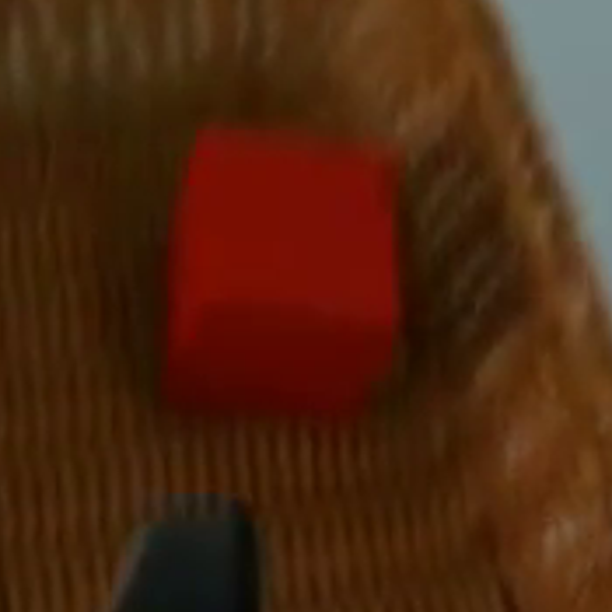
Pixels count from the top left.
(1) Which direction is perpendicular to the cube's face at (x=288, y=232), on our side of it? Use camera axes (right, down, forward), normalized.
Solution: [0.20, -0.52, -0.83]
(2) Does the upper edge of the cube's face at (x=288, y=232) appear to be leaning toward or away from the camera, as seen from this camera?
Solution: away
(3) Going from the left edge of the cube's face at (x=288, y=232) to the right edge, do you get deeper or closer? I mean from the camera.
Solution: deeper
